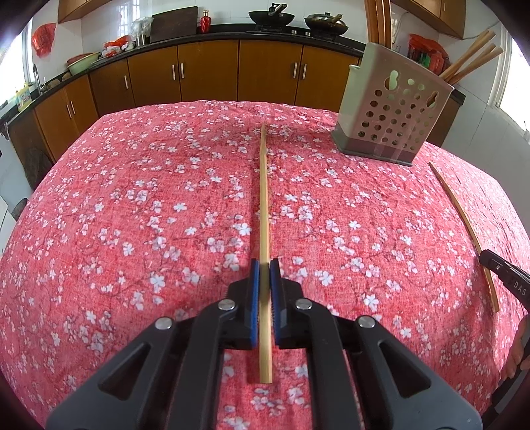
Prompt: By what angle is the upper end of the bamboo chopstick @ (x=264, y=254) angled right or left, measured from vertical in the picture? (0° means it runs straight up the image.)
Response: 1° left

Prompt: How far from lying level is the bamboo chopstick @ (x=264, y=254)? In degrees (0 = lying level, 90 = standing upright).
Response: 1°

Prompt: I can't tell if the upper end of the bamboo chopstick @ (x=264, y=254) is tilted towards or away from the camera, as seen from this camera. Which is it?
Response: away

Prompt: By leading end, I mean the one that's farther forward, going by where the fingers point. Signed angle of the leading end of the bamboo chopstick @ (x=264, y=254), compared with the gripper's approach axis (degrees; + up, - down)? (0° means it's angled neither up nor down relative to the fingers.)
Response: 37

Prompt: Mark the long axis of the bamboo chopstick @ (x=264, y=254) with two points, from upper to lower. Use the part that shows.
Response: (x=263, y=123) and (x=265, y=383)

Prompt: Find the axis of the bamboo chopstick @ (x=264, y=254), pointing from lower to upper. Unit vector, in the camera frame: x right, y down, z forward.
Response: [-0.01, -0.79, 0.62]

